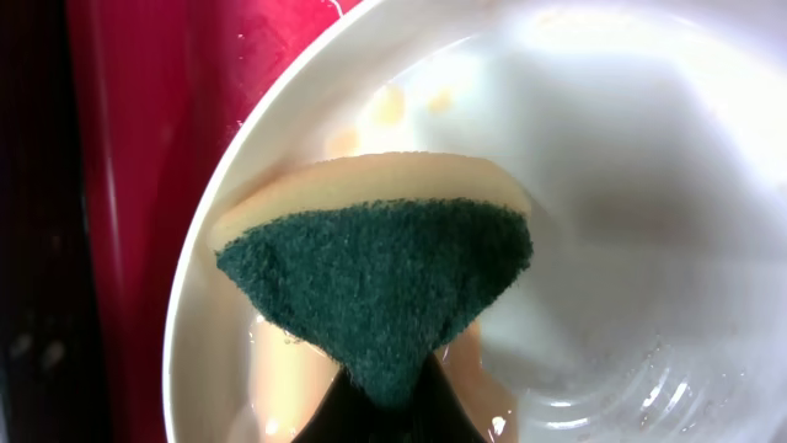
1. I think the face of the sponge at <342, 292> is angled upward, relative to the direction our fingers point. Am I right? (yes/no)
Yes.
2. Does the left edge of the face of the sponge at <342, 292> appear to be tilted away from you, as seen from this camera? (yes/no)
Yes.
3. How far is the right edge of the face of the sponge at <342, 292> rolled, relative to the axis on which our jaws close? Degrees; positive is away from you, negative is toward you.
-7
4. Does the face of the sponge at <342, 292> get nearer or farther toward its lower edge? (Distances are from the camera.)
Farther.
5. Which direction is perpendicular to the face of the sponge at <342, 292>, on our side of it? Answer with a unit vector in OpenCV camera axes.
[-0.13, 0.09, -0.99]
